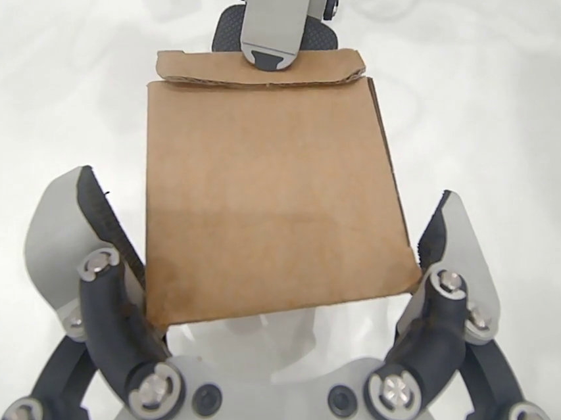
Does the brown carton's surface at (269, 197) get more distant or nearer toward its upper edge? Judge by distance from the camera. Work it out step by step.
Normal (right, down, forward): [0.10, -0.31, -0.95]
Result: more distant
